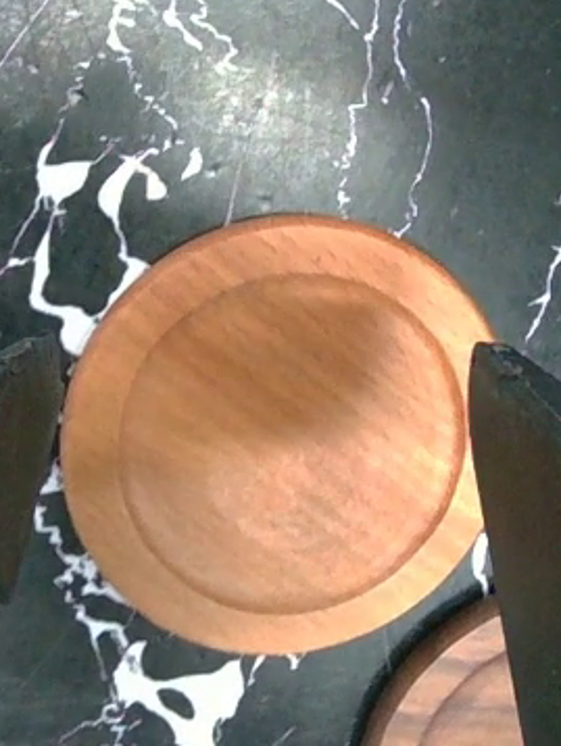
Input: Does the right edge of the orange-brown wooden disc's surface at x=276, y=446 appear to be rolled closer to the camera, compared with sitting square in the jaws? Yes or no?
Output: No.
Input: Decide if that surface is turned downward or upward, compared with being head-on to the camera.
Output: Downward.
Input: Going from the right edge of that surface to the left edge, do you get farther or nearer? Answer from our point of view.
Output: Nearer.
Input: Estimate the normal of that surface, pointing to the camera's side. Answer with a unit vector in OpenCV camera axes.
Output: (0.18, 0.27, -0.95)
